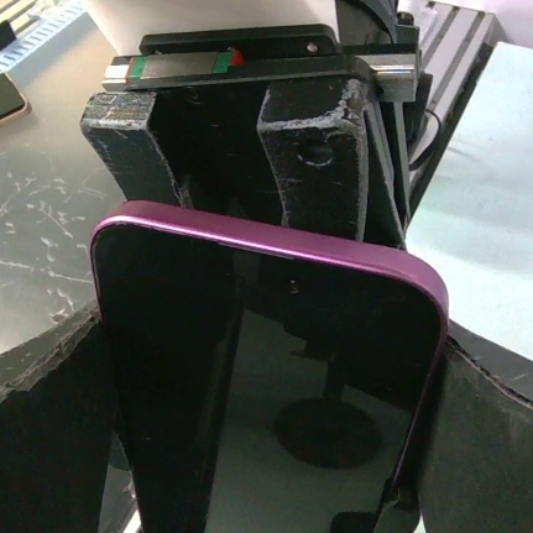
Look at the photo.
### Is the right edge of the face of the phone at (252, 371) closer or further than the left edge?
closer

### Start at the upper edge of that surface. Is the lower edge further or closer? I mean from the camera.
further

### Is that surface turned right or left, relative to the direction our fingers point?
left

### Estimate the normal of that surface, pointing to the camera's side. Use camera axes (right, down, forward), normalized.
[-0.20, 0.54, -0.81]

